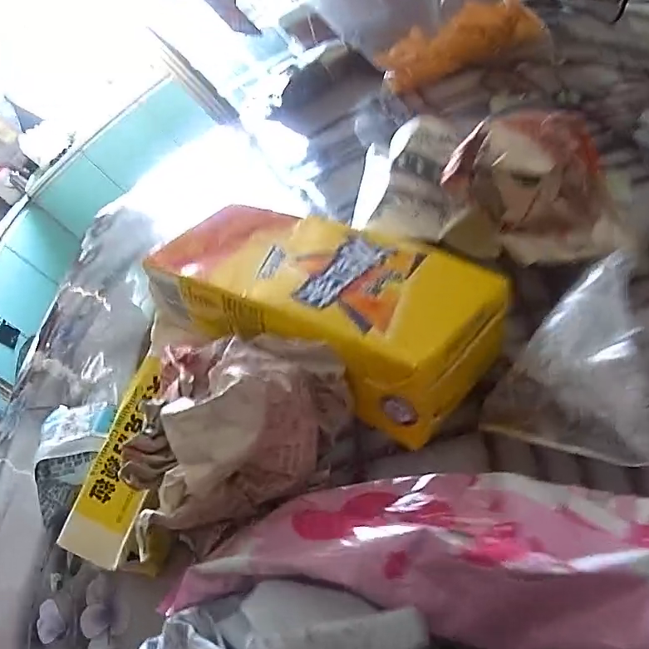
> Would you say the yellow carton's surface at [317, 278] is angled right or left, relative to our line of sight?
left
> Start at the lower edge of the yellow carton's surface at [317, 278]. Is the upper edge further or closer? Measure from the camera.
further
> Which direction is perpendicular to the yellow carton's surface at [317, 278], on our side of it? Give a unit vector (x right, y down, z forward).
x=-0.19, y=-0.75, z=-0.64
